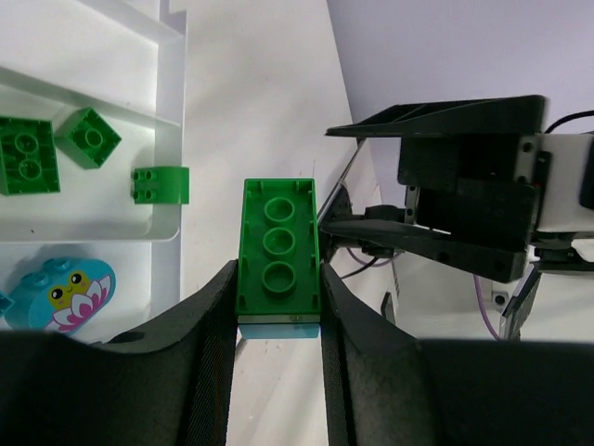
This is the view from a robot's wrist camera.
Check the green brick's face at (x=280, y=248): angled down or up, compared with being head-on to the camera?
up
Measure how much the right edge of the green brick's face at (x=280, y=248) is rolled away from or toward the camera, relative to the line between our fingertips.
away from the camera by 4 degrees
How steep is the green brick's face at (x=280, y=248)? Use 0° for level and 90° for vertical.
65 degrees
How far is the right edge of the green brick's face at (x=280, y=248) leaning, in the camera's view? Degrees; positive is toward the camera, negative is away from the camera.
-2
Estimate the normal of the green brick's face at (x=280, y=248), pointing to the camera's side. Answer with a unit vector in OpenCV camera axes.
[0.07, -0.61, -0.79]
